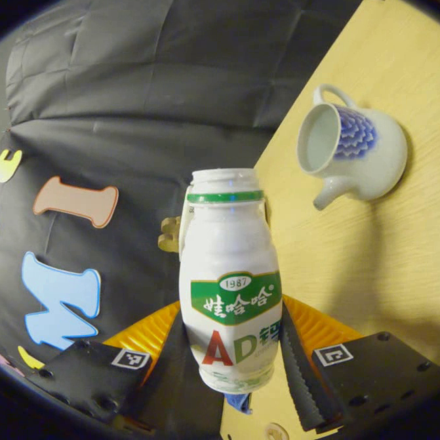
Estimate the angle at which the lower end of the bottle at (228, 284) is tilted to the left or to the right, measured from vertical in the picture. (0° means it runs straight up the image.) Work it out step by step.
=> Ends: lower (242, 393); upper (217, 169)
Result: right by 6°
